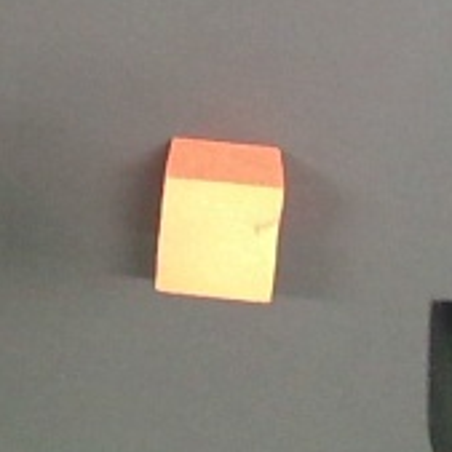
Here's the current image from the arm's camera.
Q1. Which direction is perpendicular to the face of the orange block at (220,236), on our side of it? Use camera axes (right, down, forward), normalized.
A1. [0.00, 0.40, -0.92]

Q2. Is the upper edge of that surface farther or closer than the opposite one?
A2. closer

